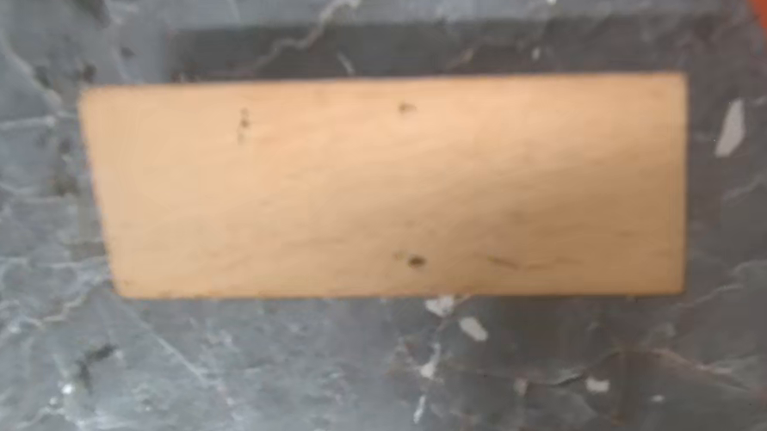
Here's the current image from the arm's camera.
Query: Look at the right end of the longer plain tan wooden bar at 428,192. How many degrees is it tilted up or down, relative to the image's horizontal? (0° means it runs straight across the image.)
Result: up by 2 deg
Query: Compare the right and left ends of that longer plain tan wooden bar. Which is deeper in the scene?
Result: the left end
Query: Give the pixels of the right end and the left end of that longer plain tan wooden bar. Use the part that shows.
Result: 686,185 and 95,203
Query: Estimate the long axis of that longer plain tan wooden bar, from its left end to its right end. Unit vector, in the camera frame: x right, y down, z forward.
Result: [0.92, -0.06, -0.38]
